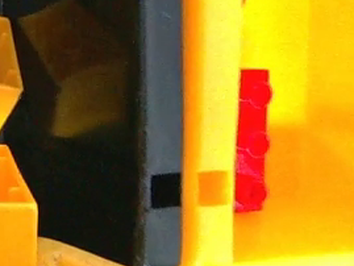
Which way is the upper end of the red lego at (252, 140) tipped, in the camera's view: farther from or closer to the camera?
closer
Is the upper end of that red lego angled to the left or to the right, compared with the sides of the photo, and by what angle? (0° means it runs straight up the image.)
3 degrees right
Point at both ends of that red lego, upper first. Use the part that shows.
(256, 70) and (248, 213)
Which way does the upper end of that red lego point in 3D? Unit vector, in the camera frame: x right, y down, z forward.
(0.06, -0.98, -0.18)
